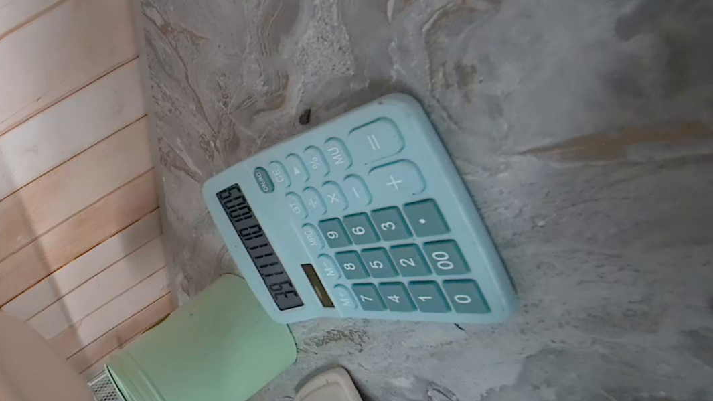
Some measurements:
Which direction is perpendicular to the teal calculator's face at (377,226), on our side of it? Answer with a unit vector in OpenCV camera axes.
x=-0.49, y=0.49, z=-0.72
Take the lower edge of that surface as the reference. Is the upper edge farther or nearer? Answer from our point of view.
nearer
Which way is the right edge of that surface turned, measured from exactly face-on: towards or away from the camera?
towards the camera
